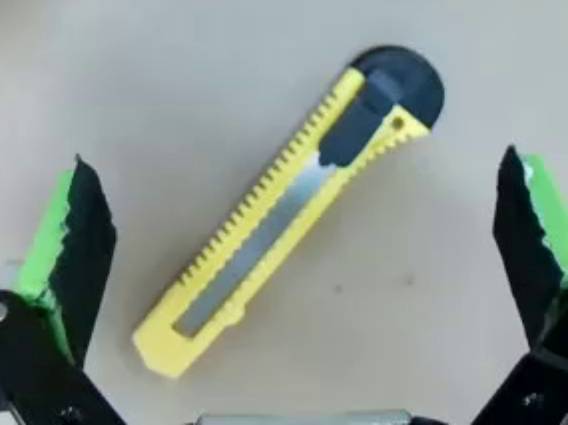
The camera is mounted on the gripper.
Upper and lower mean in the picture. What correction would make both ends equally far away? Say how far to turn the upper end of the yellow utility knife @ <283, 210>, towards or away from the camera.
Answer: Turn it away from the camera by 5°
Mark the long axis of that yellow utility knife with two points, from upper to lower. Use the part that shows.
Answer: <415, 52> and <144, 363>
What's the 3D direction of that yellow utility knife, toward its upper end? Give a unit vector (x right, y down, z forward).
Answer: [0.65, -0.76, -0.08]
